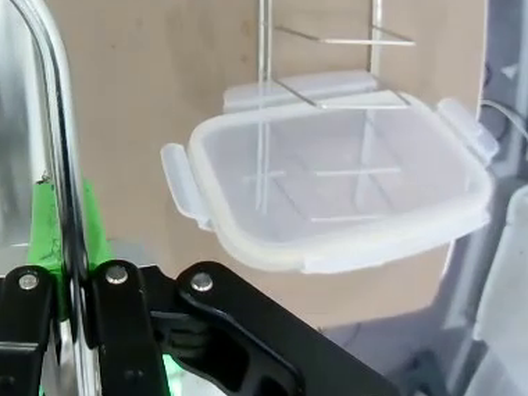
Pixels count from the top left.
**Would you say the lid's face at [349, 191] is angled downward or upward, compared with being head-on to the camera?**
Upward

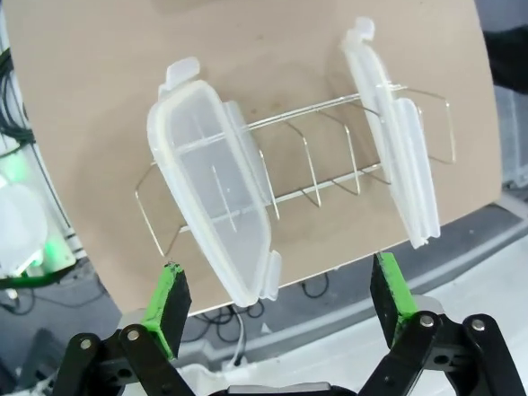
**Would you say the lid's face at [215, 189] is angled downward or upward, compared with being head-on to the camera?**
Upward

